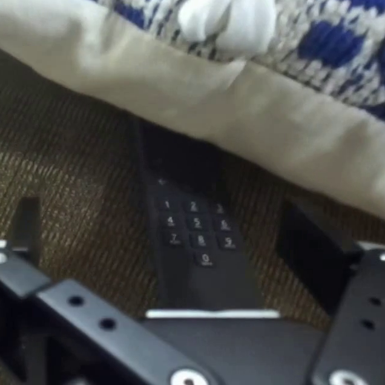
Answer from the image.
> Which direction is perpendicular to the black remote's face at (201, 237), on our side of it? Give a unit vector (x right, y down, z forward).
[0.28, -0.58, -0.77]
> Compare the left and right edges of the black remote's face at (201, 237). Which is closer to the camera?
Left.
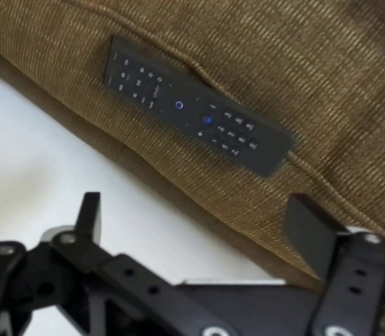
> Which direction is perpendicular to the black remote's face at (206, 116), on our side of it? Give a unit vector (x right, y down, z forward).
[-0.28, 0.55, -0.79]
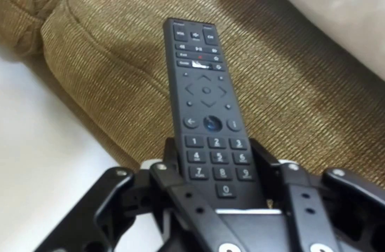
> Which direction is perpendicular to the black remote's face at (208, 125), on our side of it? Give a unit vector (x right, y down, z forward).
[0.27, -0.57, -0.78]
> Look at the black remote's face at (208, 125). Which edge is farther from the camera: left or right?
Right.
